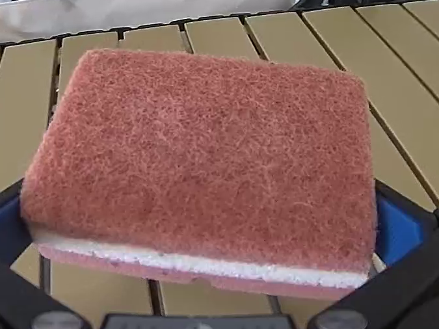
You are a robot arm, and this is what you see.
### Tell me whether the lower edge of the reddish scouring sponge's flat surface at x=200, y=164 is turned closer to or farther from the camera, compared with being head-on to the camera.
closer to the camera

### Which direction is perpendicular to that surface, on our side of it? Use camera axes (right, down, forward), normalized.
(0.00, -0.57, -0.82)

